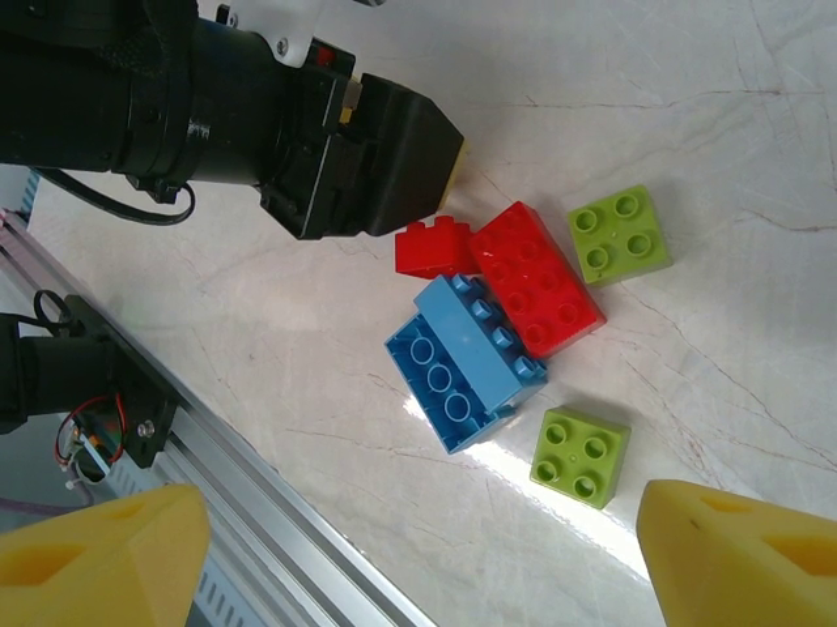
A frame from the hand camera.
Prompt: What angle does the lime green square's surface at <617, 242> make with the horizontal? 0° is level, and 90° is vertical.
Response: 1°.

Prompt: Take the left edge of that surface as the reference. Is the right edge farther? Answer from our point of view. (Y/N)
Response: N

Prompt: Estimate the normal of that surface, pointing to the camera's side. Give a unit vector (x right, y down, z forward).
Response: (-0.53, -0.04, -0.85)

